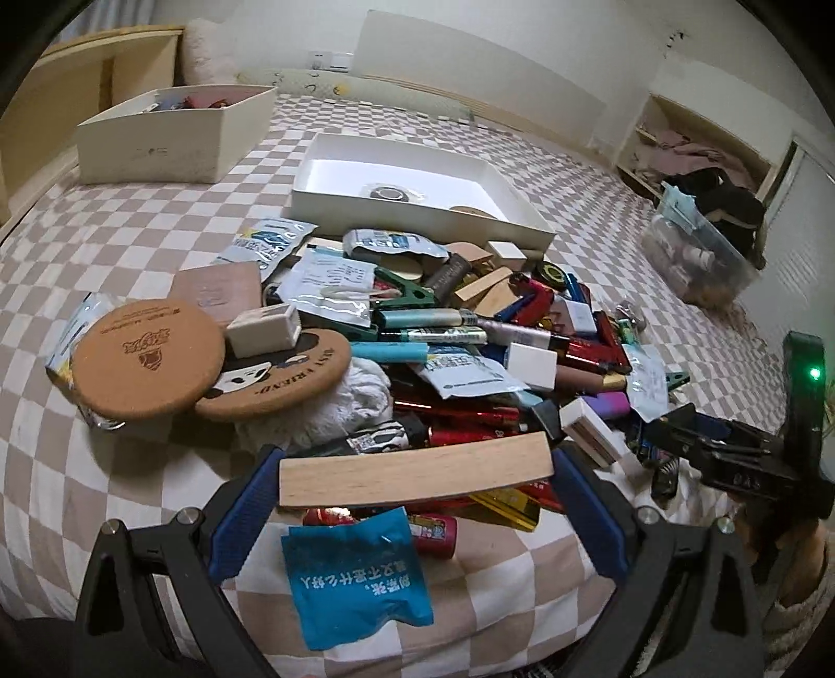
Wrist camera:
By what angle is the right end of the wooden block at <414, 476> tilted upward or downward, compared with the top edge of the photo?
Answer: 7° up
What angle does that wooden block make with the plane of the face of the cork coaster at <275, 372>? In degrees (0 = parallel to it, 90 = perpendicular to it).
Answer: 2°
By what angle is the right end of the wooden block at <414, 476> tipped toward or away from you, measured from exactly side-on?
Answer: 3° away
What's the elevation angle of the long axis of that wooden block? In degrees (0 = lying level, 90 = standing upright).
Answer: 15°
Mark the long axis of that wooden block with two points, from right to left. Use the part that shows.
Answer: <550, 453> and <277, 485>
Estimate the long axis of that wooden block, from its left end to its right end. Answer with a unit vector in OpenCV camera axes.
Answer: (0.99, -0.09, 0.10)
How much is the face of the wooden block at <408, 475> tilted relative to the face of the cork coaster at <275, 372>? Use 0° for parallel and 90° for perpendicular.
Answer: 35°
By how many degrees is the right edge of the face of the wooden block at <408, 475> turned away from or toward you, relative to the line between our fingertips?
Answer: 0°
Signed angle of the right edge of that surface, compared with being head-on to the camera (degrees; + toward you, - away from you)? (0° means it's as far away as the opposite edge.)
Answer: 0
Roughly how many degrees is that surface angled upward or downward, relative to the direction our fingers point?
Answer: 45° up
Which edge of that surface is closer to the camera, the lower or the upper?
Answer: Lower
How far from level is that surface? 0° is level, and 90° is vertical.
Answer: 16°
